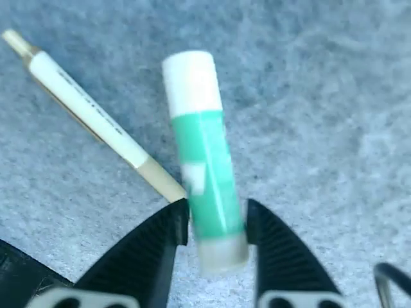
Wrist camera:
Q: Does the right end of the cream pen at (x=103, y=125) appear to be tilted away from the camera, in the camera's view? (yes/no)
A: Yes.
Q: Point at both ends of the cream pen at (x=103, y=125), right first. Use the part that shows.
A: (x=182, y=200) and (x=5, y=31)
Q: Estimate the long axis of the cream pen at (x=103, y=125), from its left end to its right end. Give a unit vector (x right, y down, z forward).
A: x=0.60, y=0.68, z=0.42
